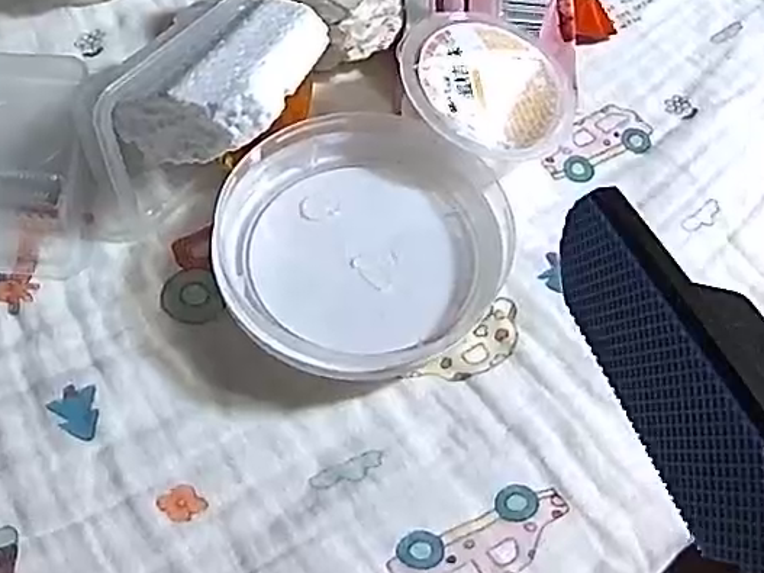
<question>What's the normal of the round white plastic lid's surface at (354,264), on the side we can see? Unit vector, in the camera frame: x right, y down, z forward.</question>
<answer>(0.11, -0.50, -0.86)</answer>
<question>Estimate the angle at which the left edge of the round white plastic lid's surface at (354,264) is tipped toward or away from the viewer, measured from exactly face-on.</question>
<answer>5° toward</answer>
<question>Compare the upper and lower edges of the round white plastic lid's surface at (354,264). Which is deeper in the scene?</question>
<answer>Upper</answer>
